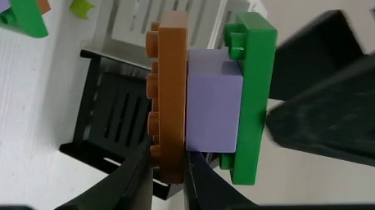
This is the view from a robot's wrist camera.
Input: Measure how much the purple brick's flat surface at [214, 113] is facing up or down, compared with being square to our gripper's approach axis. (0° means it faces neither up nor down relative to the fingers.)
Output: Up by 26 deg.
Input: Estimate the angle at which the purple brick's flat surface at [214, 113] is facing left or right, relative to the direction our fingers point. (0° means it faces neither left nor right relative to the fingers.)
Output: Left by 3 deg.
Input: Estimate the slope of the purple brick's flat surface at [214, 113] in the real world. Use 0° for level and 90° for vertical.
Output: 65 deg.
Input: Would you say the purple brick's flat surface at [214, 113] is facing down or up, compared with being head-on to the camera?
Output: Down.
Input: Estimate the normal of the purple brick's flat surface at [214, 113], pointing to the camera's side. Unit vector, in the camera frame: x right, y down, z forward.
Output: (-0.02, 0.41, -0.91)
